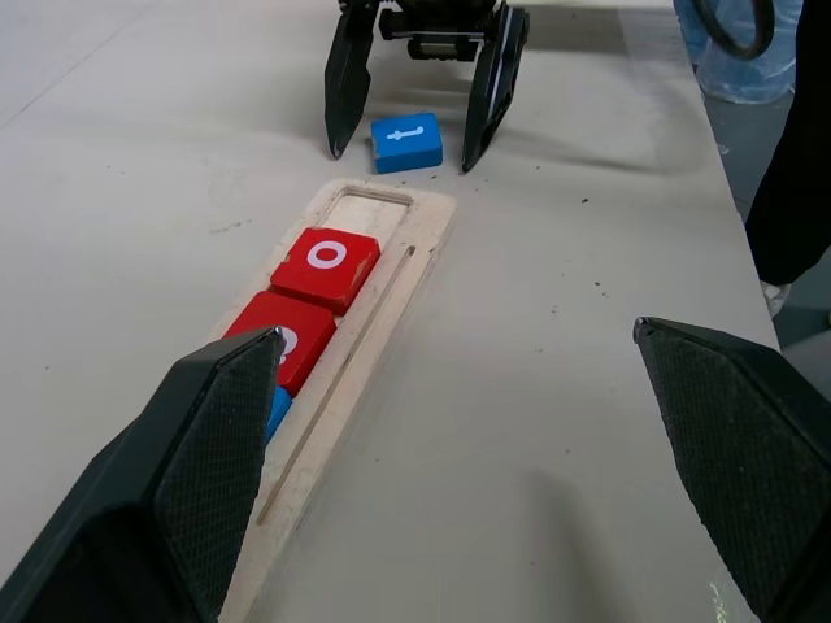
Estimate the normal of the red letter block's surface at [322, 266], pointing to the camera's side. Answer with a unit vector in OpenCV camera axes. (-0.07, -0.66, -0.75)
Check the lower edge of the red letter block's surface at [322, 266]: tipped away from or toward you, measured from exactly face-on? toward
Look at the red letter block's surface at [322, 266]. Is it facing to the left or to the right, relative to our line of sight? left
